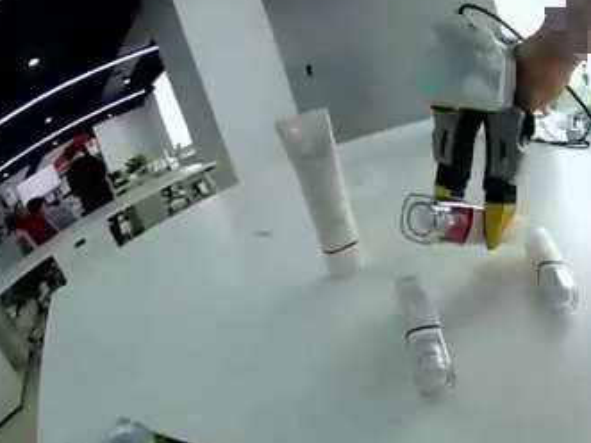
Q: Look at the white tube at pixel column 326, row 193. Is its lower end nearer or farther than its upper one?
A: farther
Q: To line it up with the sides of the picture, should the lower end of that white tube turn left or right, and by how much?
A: turn it 17° left
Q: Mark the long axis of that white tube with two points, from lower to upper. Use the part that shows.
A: column 350, row 273 and column 300, row 114
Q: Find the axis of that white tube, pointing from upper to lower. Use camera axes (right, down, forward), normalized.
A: (0.31, 0.92, 0.24)
